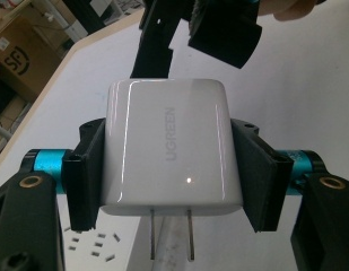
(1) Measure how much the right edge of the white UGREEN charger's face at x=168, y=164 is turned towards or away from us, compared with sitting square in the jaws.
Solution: towards by 3 deg
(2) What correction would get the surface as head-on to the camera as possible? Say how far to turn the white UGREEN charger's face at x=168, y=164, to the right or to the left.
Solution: turn it left by 2 deg
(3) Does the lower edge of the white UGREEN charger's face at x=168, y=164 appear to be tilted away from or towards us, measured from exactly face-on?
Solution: towards
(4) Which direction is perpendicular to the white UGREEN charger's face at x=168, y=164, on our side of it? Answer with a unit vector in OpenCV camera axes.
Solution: x=0.06, y=-0.33, z=-0.94
